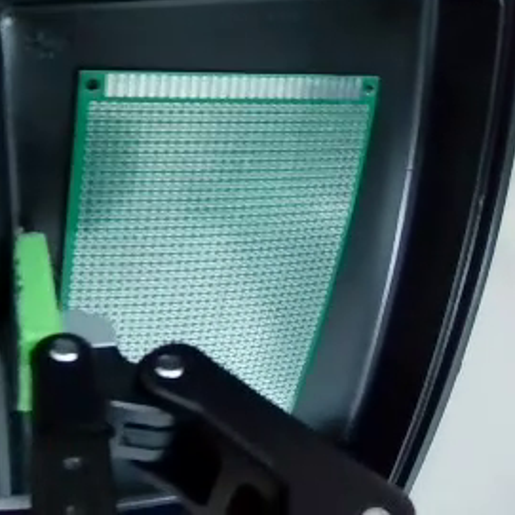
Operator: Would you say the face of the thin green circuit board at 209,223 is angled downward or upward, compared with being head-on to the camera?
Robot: down
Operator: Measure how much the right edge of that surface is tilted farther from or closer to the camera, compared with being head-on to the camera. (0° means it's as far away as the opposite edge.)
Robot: farther by 21°
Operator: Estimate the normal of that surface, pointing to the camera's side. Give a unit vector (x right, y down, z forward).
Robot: (0.37, 0.50, -0.78)
